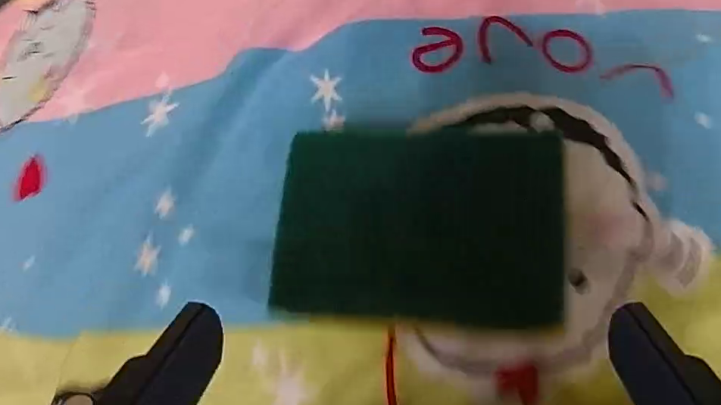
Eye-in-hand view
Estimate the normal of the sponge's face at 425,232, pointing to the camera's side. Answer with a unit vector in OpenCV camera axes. (-0.26, -0.28, -0.92)
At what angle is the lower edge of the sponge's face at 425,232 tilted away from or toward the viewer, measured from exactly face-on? 13 degrees toward the viewer
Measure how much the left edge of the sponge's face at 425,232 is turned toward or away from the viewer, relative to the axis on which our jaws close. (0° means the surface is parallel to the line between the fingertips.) 8 degrees away from the viewer
